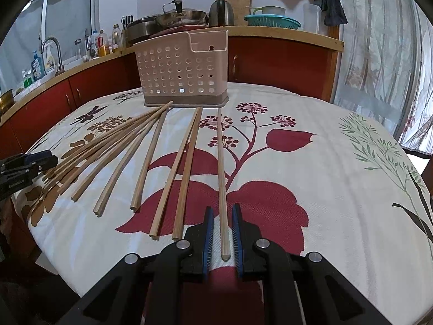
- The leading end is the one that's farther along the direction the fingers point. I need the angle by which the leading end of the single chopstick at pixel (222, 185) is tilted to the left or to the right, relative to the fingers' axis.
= Left by 2°
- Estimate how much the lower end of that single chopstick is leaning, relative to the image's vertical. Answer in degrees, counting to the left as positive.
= -3
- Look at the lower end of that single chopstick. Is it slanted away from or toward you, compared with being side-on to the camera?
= Toward
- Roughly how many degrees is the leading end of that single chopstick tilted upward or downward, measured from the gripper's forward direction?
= Up by 26°
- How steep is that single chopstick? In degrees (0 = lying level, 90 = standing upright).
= 2°
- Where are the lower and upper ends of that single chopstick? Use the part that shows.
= (225, 261) and (218, 108)
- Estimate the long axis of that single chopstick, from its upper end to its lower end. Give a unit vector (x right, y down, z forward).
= (0.01, 0.62, -0.78)
